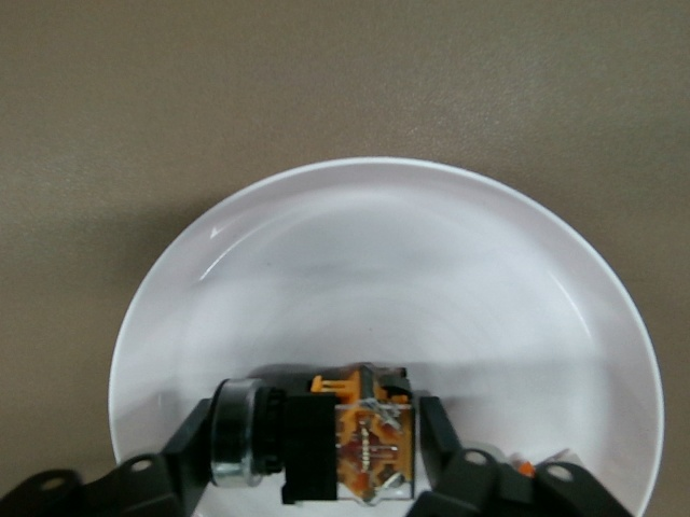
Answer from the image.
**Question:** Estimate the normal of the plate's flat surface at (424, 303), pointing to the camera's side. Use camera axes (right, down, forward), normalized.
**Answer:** x=-0.08, y=0.23, z=-0.97

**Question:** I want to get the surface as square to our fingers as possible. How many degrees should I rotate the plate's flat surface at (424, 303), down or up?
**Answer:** Turn it up by 7 deg.

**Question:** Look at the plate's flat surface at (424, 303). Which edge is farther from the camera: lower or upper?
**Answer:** The lower edge.

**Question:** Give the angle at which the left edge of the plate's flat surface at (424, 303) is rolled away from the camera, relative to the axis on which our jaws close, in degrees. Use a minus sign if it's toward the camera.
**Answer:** 5

